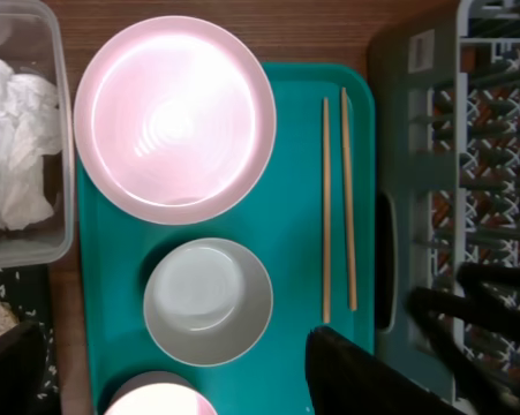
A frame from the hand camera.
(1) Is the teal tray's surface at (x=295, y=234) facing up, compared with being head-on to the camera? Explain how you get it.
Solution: Normal (right, down, forward): [0.36, 0.08, -0.93]
Result: nope
